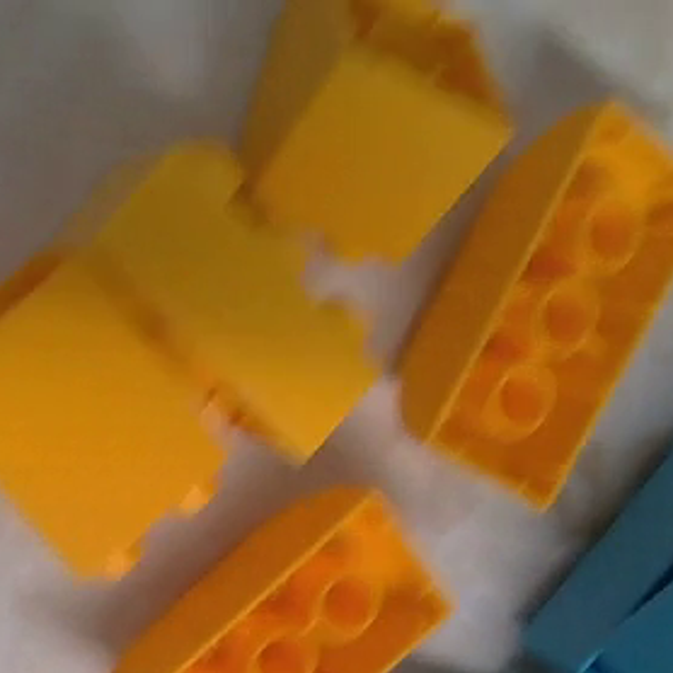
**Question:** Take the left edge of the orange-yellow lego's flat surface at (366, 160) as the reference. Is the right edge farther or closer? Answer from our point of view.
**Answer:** farther

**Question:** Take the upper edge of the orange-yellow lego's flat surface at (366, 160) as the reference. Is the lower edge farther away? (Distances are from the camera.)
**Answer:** yep

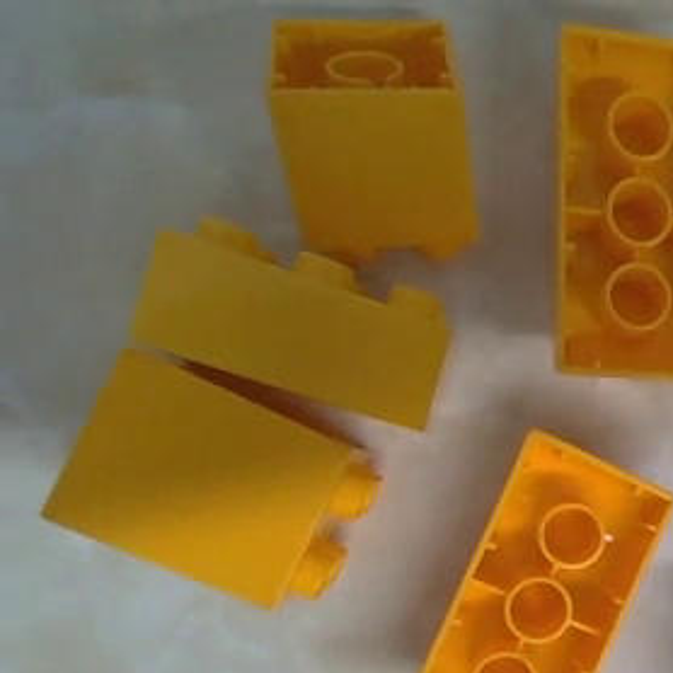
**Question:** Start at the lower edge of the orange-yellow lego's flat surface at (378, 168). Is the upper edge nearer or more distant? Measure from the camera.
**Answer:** nearer

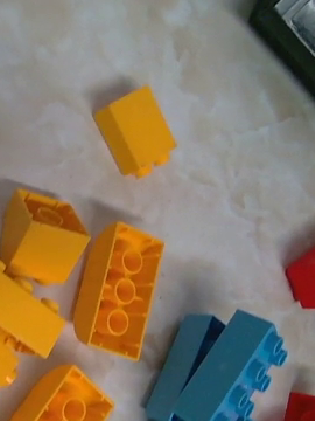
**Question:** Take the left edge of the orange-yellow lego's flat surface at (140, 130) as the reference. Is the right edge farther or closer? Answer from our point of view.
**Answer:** farther

